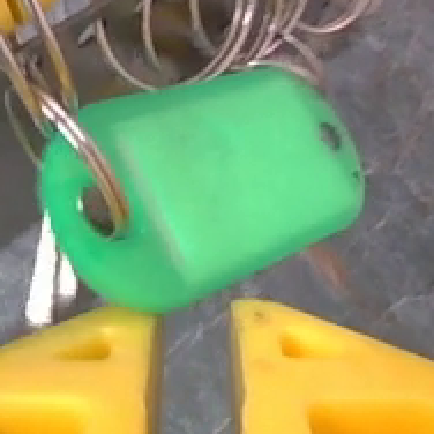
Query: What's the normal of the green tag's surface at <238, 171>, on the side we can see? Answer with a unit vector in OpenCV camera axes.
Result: (0.60, -0.40, -0.69)
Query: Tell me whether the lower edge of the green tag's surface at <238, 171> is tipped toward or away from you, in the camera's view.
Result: toward
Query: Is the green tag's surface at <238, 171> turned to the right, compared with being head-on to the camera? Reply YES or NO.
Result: YES
